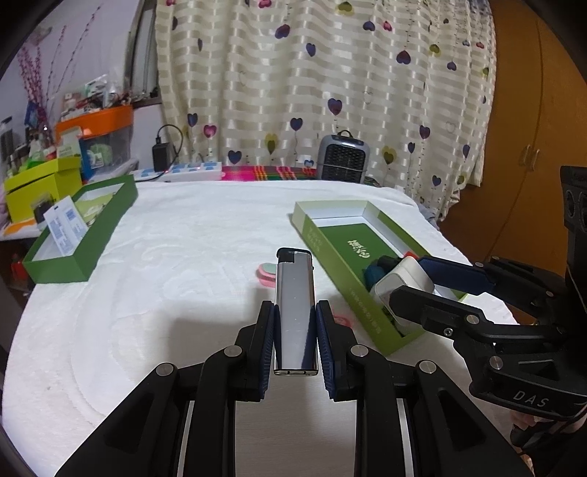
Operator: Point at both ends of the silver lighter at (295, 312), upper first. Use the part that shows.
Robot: (294, 247) and (296, 376)
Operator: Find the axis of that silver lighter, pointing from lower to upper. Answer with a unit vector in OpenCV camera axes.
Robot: (-0.01, -0.69, 0.72)
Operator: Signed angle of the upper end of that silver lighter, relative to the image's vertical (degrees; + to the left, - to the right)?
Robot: 1
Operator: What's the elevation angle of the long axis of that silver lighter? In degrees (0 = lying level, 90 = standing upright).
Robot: 8°
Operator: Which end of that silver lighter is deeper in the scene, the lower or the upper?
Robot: the upper end
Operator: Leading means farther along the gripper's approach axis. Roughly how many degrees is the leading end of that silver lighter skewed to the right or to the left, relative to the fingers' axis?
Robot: 0°
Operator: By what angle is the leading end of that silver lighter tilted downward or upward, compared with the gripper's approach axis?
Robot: 31° upward
